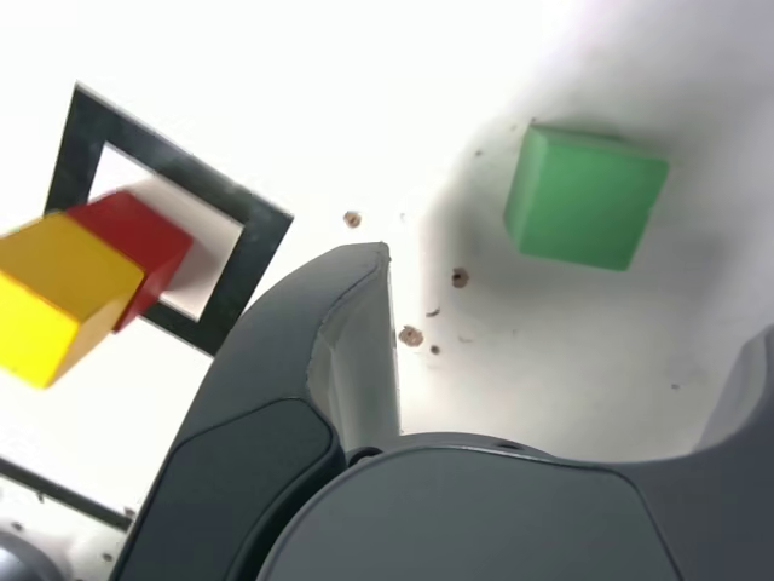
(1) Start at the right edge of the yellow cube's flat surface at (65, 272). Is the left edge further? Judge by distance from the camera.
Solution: no
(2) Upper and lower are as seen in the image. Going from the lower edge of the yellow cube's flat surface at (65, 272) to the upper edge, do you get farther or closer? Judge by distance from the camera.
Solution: farther
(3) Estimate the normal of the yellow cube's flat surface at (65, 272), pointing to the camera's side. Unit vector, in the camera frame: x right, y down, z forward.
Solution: x=0.64, y=-0.65, z=-0.42
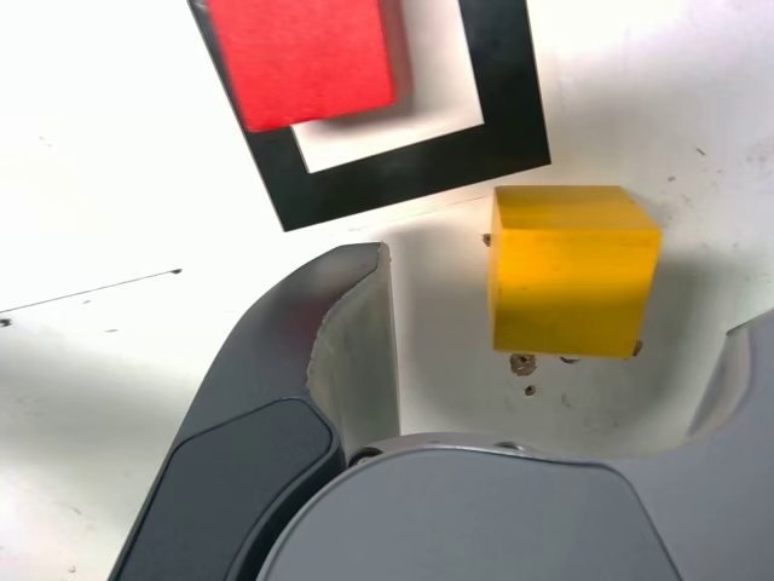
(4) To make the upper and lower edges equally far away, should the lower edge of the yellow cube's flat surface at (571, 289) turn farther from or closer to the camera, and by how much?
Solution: turn it closer to the camera by 27 degrees
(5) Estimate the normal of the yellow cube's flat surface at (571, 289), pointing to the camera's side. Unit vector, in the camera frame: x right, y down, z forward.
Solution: x=-0.16, y=0.44, z=-0.88
